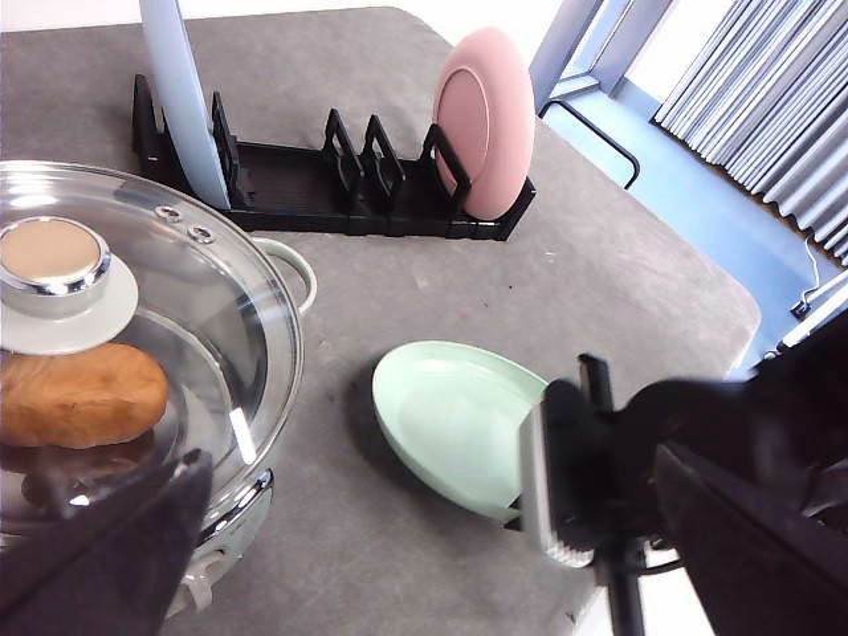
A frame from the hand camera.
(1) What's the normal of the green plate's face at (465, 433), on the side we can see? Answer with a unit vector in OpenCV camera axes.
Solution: x=0.36, y=-0.64, z=-0.68
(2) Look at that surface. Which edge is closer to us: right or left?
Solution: The left edge
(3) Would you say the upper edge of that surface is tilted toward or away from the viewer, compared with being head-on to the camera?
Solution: Away from the viewer
